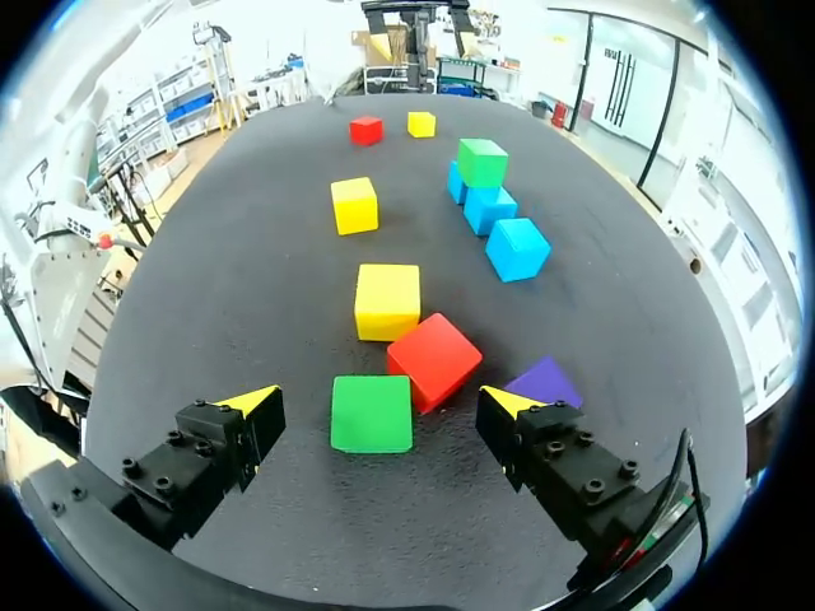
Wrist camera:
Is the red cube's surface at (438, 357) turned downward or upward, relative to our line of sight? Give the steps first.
Normal (right, down, forward): [0.06, -0.55, -0.83]
Result: Upward.

